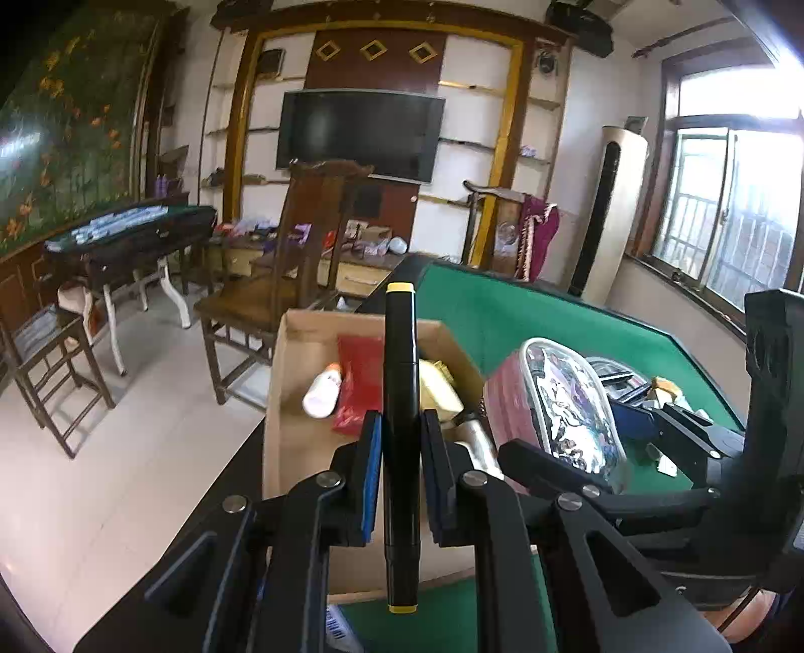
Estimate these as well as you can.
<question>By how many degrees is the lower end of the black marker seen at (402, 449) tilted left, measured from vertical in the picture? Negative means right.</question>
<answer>-1</answer>
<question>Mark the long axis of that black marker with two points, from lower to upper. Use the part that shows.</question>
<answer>(403, 613) and (400, 282)</answer>
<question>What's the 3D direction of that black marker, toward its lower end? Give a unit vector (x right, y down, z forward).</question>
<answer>x=0.01, y=0.92, z=-0.38</answer>
